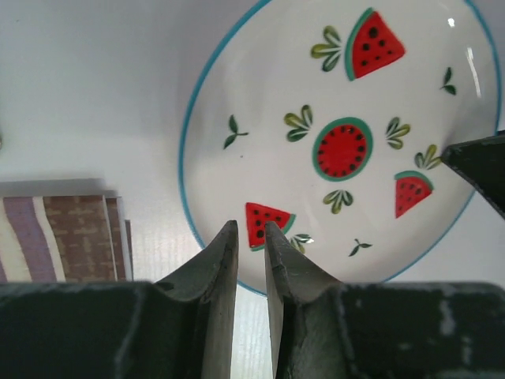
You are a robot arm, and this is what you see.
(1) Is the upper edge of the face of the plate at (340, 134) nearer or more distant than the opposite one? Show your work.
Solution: Normal (right, down, forward): (0.20, 0.40, -0.89)
Result: Nearer
